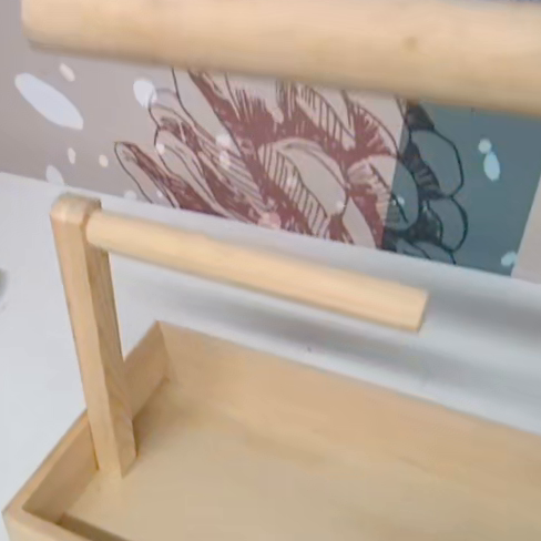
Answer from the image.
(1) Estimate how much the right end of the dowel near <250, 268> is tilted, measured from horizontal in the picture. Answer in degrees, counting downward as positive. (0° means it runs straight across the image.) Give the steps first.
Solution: Ends: right <422, 316>; left <85, 223>
Result: 16
